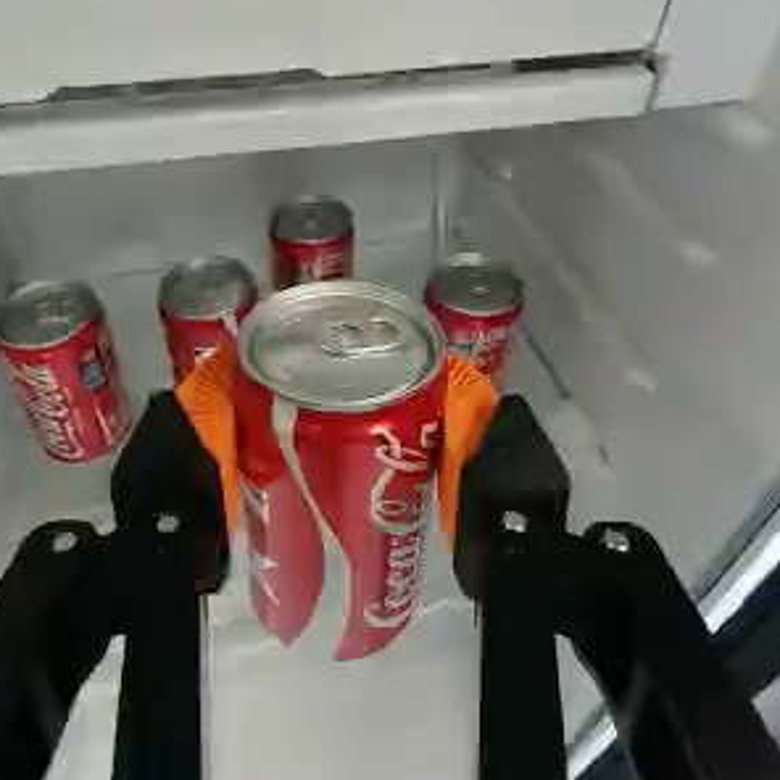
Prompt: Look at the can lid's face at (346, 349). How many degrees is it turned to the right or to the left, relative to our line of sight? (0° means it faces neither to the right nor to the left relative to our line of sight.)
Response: 4° to the right

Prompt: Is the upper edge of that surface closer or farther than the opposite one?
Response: farther

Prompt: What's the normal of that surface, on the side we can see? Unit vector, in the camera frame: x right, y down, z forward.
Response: (0.09, -0.68, -0.73)

